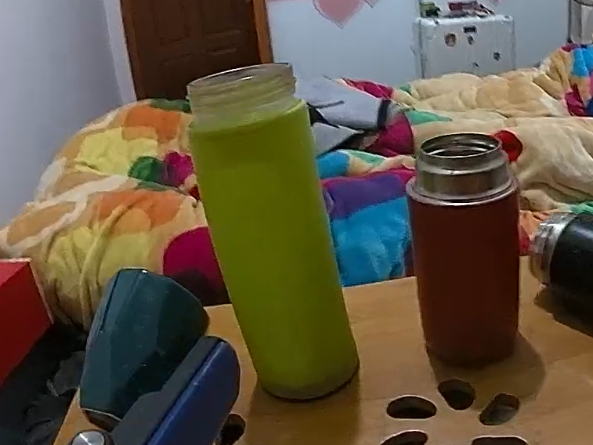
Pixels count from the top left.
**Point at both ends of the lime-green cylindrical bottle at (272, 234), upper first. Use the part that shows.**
(240, 68) and (318, 396)

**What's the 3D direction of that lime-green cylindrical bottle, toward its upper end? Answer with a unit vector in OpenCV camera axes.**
x=-0.19, y=-0.90, z=-0.38

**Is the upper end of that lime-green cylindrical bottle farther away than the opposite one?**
No

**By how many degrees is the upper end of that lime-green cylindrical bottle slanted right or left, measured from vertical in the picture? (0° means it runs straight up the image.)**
13 degrees left

